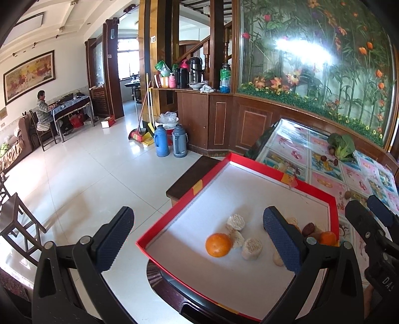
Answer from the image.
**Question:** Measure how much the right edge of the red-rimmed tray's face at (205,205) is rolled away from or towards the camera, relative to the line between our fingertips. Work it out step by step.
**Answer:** Normal (right, down, forward): (0.03, -0.82, -0.57)
Line between the fingertips: (1.00, 0.01, 0.02)
Result: 1 deg away from the camera

